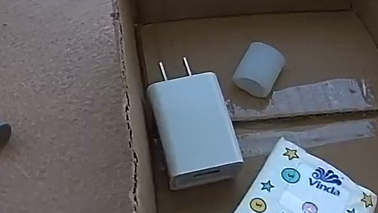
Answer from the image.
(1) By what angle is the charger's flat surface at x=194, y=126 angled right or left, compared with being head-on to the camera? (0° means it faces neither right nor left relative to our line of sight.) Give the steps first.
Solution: Normal (right, down, forward): x=0.07, y=-0.45, z=-0.89
Result: Right by 5 degrees.
